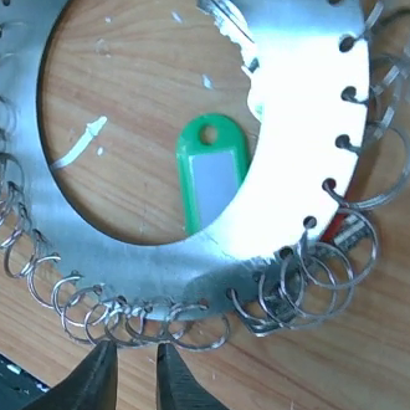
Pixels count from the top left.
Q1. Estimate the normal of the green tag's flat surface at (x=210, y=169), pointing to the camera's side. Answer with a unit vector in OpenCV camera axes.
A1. x=-0.38, y=0.14, z=-0.91

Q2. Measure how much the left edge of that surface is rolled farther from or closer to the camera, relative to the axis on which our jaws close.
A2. 28 degrees farther from the camera

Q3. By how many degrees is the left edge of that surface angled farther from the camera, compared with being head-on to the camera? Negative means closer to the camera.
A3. 22

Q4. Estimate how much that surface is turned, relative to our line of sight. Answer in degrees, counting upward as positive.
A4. -4

